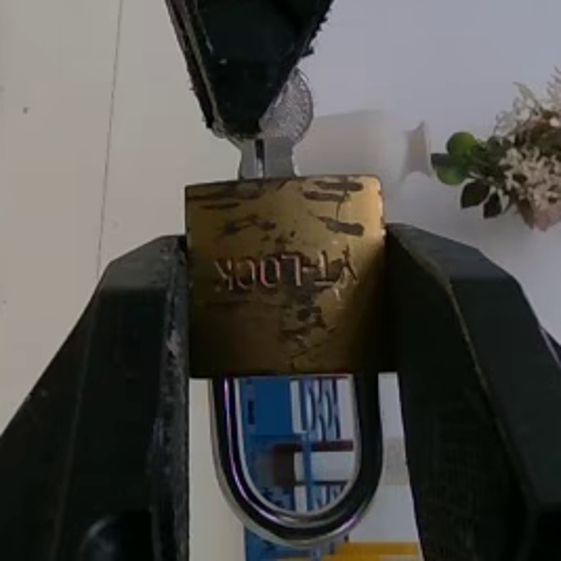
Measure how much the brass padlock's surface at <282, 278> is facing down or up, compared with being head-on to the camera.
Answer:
down by 1°
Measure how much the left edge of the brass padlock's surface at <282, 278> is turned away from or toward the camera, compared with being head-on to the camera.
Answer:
away by 2°
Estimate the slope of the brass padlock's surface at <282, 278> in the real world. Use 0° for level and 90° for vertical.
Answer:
81°
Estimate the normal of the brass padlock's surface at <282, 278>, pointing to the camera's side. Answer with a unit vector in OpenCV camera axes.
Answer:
[-0.04, 0.01, -1.00]
